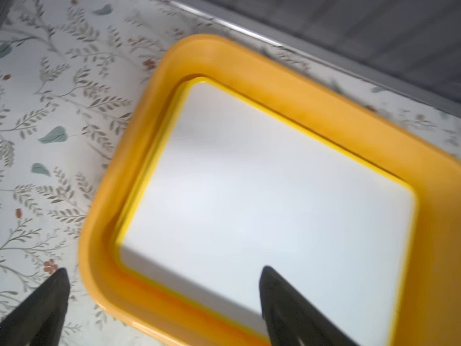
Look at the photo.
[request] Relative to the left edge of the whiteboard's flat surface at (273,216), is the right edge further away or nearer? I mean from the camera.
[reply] further away
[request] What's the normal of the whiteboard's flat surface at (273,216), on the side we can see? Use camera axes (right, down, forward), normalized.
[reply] x=0.39, y=-0.12, z=-0.91
